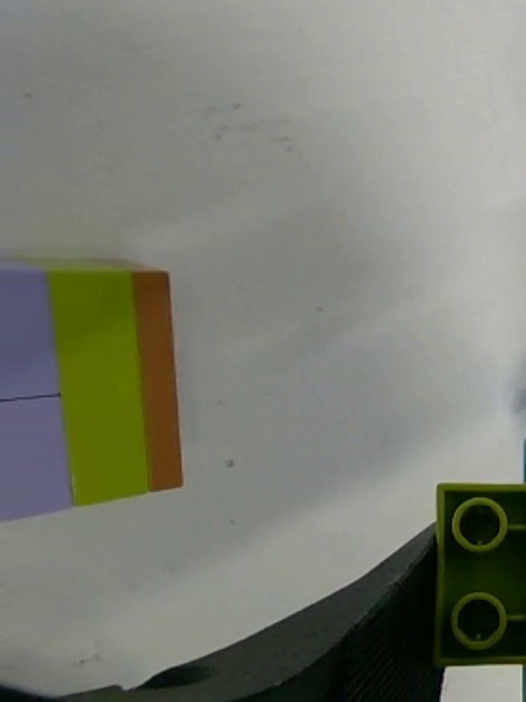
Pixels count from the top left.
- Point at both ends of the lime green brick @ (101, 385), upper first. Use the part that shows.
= (90, 265) and (112, 501)
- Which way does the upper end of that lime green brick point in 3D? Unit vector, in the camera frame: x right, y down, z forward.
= [0.00, -0.98, -0.18]
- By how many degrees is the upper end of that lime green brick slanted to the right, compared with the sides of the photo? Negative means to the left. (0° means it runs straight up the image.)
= -5
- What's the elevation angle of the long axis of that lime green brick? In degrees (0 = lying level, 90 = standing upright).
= 0°
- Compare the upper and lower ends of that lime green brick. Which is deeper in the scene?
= the lower end
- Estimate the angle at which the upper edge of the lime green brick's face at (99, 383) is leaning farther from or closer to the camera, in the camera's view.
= closer to the camera by 12°
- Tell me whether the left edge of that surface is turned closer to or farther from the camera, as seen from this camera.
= closer to the camera
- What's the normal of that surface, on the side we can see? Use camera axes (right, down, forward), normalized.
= [0.46, 0.16, -0.87]
